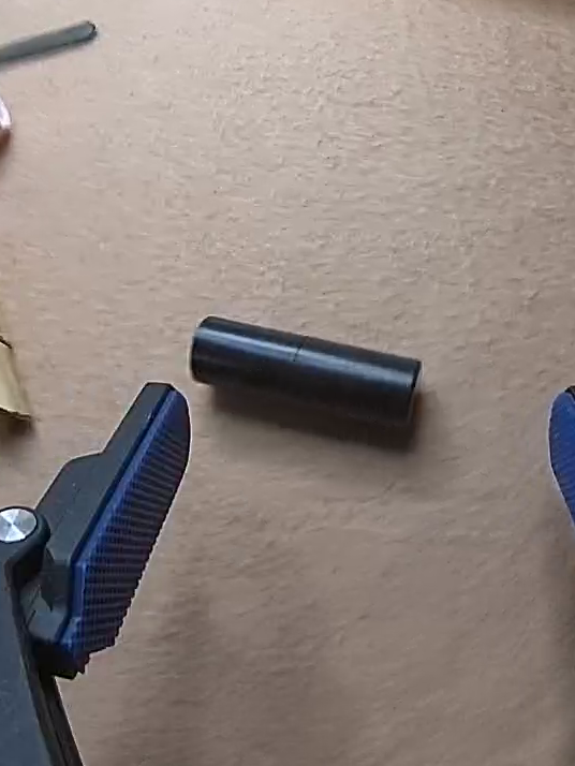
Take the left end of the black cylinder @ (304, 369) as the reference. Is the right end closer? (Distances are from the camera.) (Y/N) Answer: Y
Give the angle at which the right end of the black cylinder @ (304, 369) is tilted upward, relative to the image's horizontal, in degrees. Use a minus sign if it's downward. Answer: -15
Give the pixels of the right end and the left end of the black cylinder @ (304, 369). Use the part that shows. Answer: (415, 397) and (193, 338)
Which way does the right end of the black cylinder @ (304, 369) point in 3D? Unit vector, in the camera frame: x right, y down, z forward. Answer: (0.93, 0.25, -0.25)
